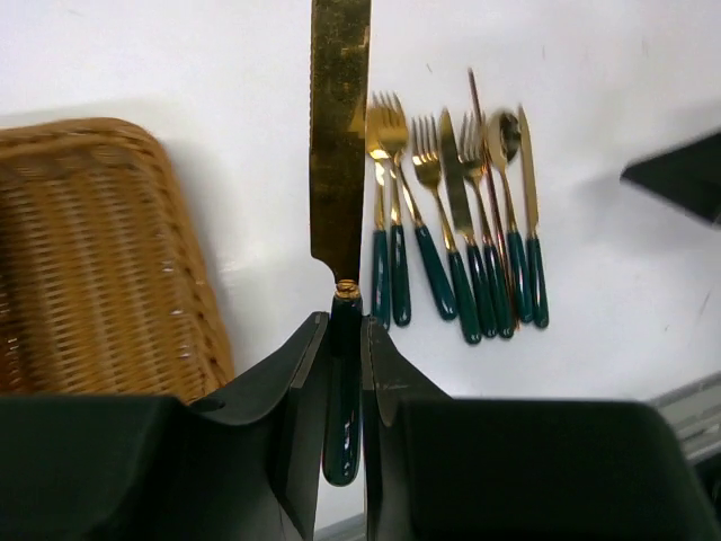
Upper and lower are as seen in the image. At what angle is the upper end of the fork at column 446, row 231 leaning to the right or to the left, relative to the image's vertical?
To the left by 15 degrees.
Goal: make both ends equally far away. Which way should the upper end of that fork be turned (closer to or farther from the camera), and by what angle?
Turn it closer to the camera by 2 degrees.
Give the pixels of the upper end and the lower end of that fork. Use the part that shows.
column 415, row 118 and column 477, row 343
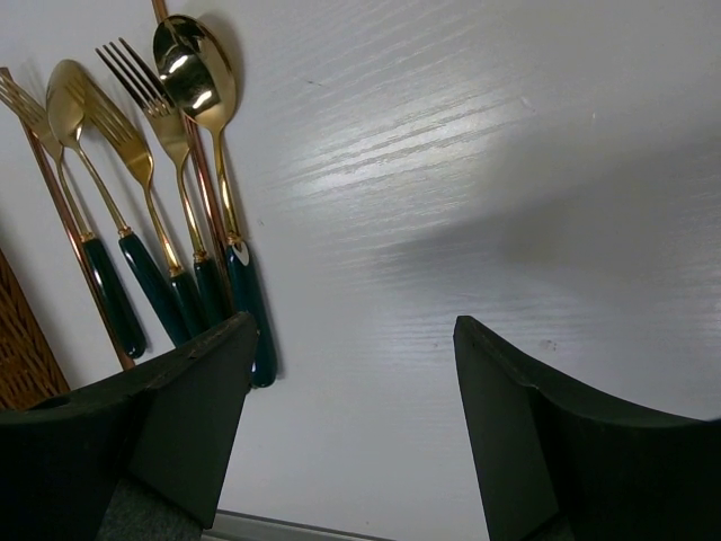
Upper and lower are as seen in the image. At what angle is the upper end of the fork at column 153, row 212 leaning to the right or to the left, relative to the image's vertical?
To the left by 22 degrees.
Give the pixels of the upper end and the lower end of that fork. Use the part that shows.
column 98, row 74 and column 202, row 332
